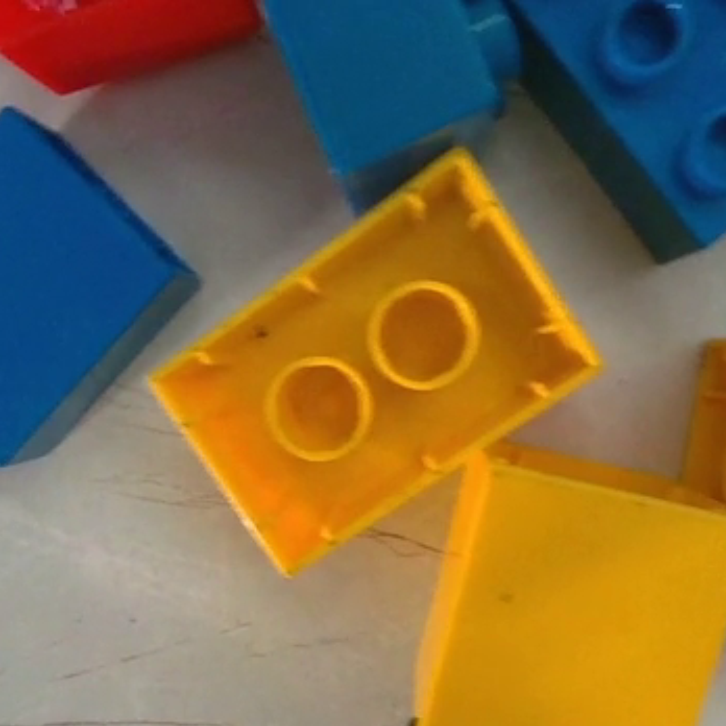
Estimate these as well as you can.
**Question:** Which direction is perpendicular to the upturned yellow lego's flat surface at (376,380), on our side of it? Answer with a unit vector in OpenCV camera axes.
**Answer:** x=-0.08, y=0.01, z=-1.00

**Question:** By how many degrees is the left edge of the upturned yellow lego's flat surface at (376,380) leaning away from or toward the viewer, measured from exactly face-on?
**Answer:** 4 degrees away.

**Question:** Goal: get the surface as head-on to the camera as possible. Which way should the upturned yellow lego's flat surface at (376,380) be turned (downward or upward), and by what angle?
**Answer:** Turn it 2 degrees up.

